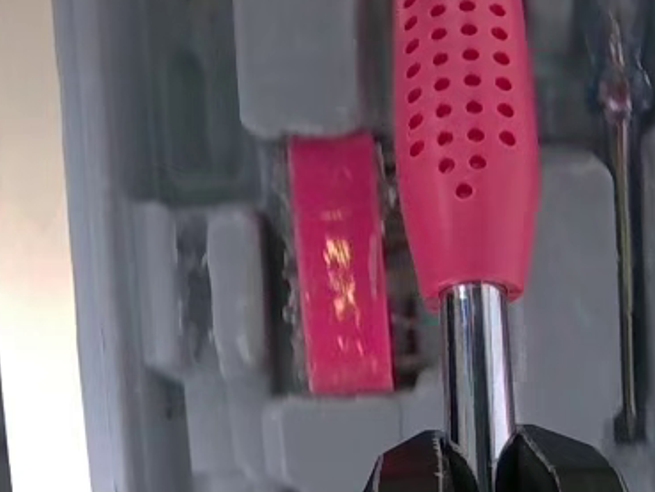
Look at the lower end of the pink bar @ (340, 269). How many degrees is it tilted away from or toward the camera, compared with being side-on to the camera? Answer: 7 degrees toward.
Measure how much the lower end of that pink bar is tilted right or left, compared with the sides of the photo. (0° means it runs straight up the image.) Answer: 5 degrees right.
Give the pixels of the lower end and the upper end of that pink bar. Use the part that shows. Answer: (351, 394) and (328, 136)
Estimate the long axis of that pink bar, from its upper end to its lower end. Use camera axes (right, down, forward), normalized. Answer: x=0.08, y=0.99, z=-0.14
